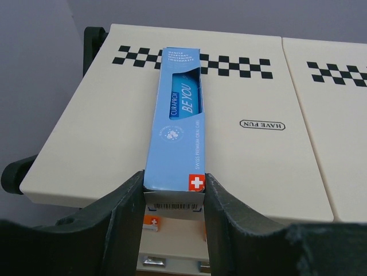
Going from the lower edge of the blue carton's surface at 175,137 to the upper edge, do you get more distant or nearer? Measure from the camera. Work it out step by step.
Normal (right, down, forward): (0.02, -0.64, -0.77)
Result: more distant
